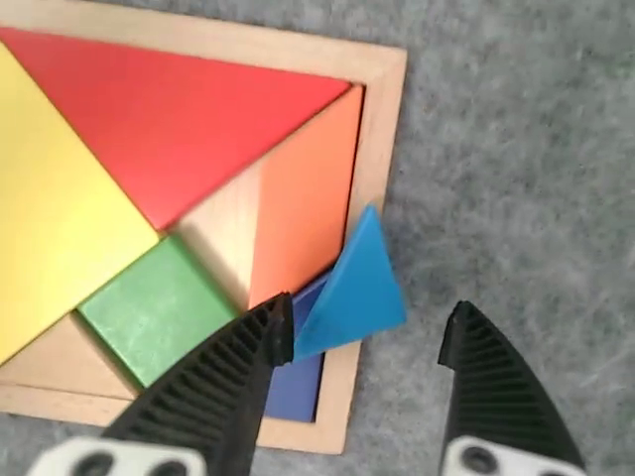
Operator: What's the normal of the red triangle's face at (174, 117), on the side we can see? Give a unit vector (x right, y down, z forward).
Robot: x=-0.03, y=0.13, z=-0.99
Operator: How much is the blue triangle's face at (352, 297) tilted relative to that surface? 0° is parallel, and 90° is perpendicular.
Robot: 3 deg
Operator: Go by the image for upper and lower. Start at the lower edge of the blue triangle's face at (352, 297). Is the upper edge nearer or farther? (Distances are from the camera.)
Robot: nearer
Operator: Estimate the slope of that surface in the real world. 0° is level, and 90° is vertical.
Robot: 2 deg
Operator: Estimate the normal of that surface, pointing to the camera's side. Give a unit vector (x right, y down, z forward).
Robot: x=0.02, y=0.12, z=-0.99
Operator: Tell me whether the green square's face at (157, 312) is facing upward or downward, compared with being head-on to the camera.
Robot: downward
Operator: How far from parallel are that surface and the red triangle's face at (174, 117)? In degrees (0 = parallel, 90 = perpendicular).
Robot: 2 deg
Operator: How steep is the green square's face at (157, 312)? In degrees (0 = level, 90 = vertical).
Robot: 2 deg
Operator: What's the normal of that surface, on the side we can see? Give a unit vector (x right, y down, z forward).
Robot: x=0.00, y=0.12, z=-0.99
